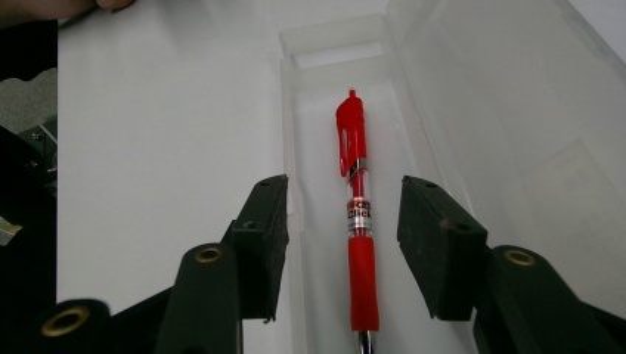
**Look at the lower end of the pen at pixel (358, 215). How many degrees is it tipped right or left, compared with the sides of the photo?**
5° right.

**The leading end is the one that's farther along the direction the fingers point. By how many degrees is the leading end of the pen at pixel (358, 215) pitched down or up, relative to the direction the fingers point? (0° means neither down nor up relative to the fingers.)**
40° up.

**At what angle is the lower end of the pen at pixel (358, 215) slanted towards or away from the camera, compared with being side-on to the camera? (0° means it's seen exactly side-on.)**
29° towards the camera.

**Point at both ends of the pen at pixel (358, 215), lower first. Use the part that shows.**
(369, 353) and (347, 91)

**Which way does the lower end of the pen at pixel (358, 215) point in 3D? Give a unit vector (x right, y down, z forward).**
(0.00, 0.85, -0.53)

